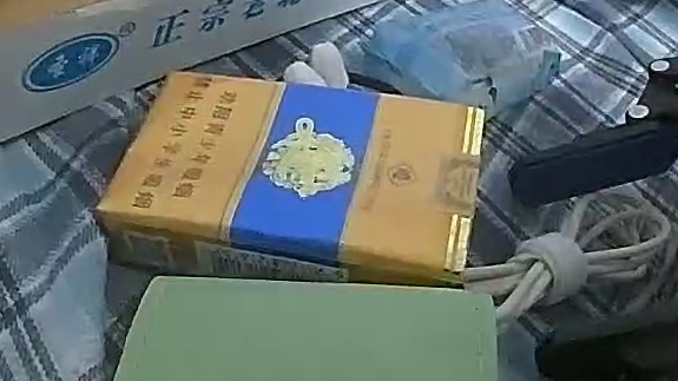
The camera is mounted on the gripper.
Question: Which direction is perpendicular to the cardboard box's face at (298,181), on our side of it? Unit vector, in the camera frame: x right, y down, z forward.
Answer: x=0.00, y=-0.61, z=-0.79

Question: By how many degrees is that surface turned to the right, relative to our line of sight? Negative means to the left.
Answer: -3

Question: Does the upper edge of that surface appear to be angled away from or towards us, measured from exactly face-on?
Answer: Away

